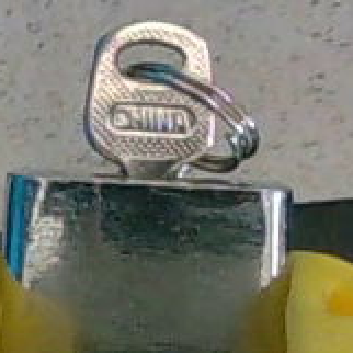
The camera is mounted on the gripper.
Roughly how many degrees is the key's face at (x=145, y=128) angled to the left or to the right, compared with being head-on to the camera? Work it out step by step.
Normal (right, down, forward): (0.06, -0.01, -1.00)
Result: 2 degrees right
